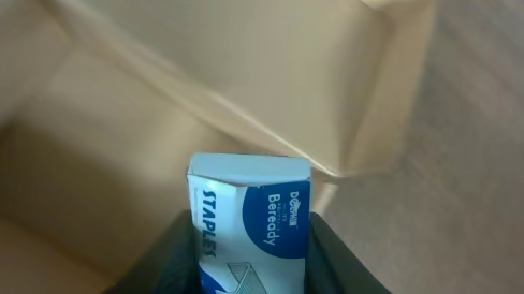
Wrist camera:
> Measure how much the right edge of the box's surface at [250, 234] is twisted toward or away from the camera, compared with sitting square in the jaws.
Away by 2°.
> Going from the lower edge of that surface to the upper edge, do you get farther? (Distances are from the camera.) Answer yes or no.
No.
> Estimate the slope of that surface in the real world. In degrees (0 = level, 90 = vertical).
23°.
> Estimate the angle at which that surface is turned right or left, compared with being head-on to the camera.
Right by 2°.
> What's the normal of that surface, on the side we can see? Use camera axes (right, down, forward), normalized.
(0.06, 0.37, -0.93)
